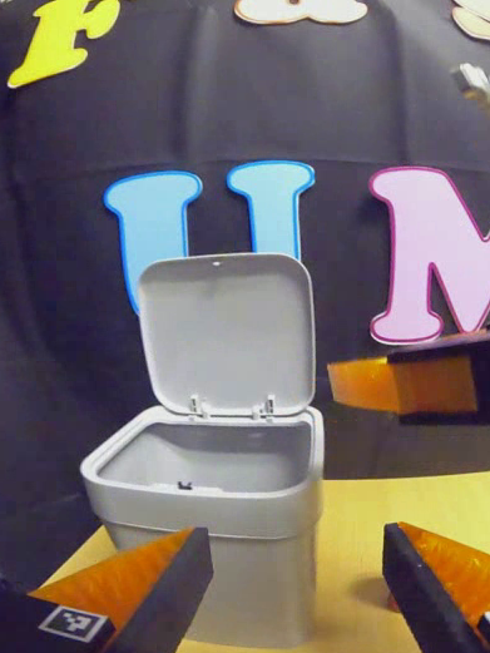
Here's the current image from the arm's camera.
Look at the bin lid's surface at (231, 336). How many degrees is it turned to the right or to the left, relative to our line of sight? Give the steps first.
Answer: Normal (right, down, forward): x=-0.14, y=0.31, z=-0.94
Result: 10 degrees to the left
